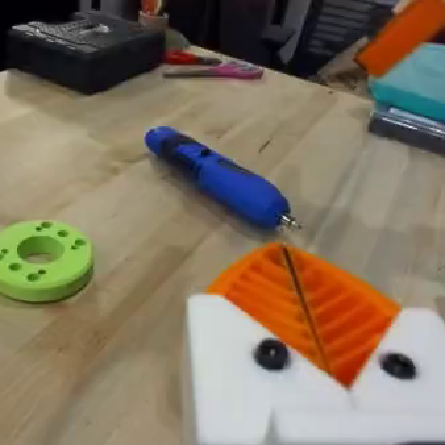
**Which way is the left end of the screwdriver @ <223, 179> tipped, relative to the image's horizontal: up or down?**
Up

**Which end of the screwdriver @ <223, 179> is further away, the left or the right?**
The left end

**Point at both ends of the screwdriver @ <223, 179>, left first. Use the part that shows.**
<148, 130> and <299, 229>

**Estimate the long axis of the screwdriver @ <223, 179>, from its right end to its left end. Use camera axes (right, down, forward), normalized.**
x=-0.70, y=-0.51, z=0.50

